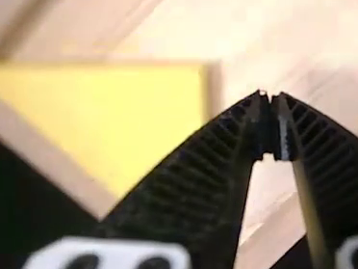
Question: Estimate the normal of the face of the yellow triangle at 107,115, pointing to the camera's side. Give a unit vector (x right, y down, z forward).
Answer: (-0.24, 0.37, -0.90)

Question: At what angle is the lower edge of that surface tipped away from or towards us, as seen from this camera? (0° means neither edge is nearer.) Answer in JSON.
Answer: {"direction": "away", "degrees": 20}

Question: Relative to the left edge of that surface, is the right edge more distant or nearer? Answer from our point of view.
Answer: Nearer

